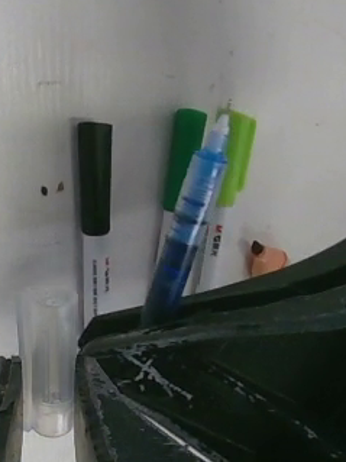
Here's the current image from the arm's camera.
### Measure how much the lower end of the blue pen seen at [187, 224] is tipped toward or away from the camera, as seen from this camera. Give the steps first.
Ends: lower [154, 328]; upper [223, 112]
Axis, upper to lower (right, down, forward): x=-0.28, y=0.93, z=0.25
Result: 14° away

